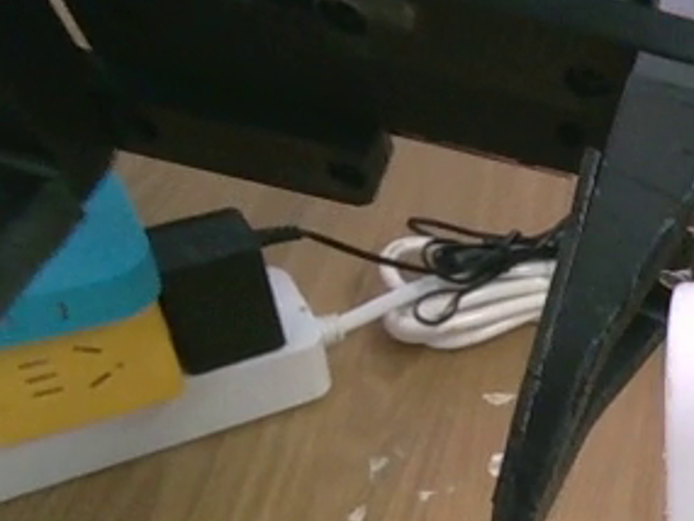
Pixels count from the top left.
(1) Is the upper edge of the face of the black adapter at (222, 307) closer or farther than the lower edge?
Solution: closer
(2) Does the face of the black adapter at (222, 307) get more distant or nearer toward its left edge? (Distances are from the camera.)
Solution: nearer
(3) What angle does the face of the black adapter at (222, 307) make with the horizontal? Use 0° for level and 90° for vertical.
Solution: 88 deg
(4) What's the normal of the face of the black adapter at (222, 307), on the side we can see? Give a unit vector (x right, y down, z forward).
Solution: [0.43, 0.55, -0.71]
